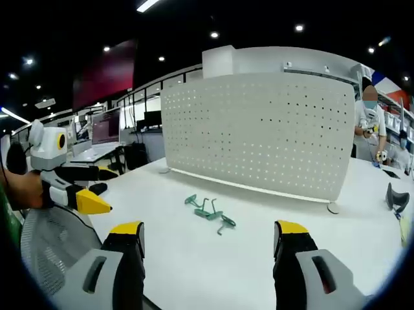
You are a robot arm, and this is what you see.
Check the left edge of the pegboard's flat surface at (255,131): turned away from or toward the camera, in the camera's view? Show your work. Normal (right, down, forward): x=-0.53, y=0.27, z=-0.80
Result: Away from the camera
